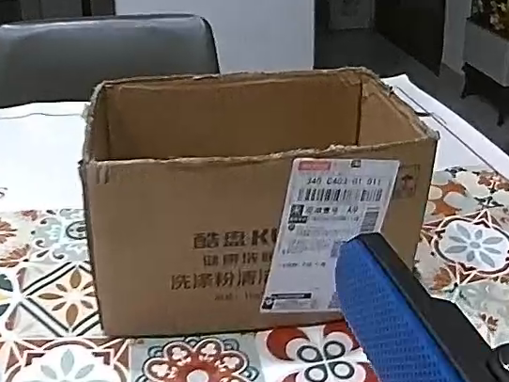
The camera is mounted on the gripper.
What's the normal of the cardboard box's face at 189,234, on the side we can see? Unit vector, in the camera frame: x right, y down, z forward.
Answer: [0.16, 0.52, -0.84]
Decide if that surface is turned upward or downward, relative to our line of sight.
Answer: down
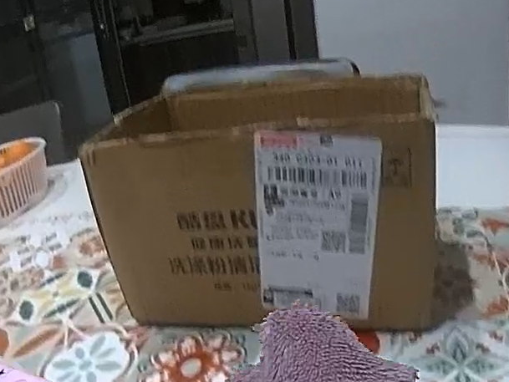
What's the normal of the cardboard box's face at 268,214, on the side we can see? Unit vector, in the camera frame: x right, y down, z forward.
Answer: [-0.26, 0.41, -0.87]
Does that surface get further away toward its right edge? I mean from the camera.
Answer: nope
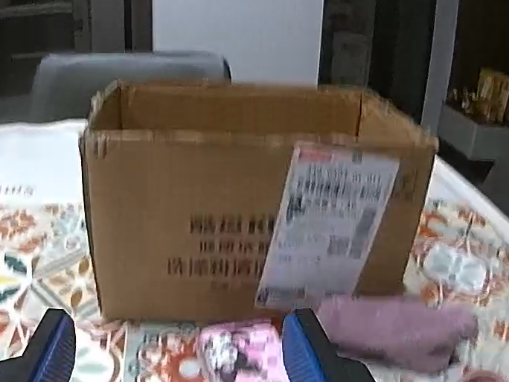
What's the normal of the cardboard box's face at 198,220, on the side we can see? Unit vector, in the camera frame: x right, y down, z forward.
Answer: [0.11, 0.46, -0.88]
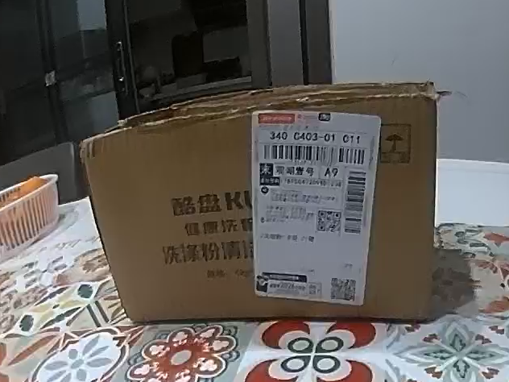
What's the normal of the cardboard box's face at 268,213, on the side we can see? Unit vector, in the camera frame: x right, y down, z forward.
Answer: [-0.30, 0.30, -0.91]
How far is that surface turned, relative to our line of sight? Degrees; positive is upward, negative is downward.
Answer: -21
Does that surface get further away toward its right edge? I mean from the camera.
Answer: nope
